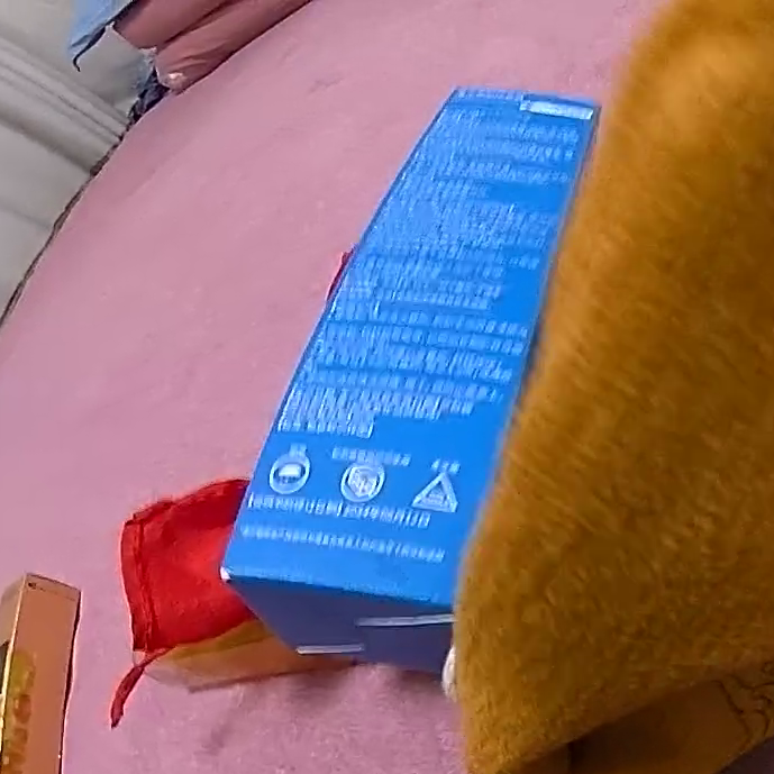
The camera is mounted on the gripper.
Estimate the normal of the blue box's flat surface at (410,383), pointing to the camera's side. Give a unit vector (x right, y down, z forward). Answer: (-0.17, -0.63, -0.76)
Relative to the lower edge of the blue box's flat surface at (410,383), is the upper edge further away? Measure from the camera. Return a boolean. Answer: True
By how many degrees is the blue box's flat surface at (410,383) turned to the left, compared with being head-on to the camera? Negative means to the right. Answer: 10
